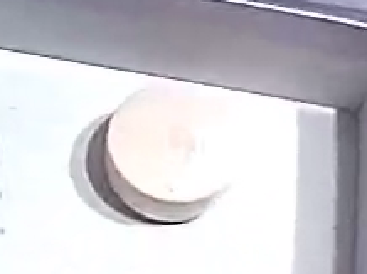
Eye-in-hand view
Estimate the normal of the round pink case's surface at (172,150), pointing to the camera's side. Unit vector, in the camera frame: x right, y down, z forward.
[0.16, -0.48, -0.86]

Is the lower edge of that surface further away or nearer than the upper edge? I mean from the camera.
nearer

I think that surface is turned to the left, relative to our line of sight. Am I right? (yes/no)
no

